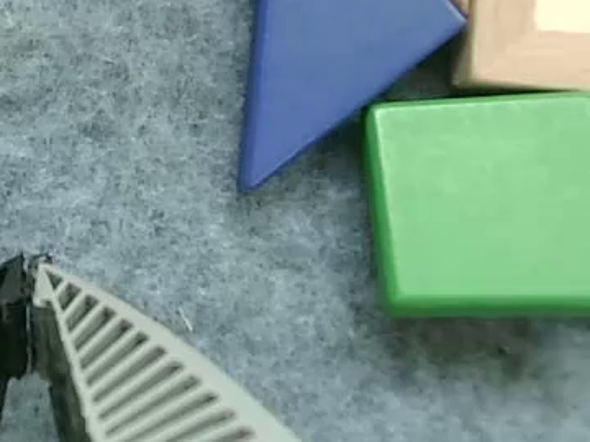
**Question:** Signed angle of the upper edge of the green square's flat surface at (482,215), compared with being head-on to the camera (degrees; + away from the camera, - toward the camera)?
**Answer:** 7

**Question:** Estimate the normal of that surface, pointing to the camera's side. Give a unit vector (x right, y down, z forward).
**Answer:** x=-0.03, y=-0.11, z=-0.99

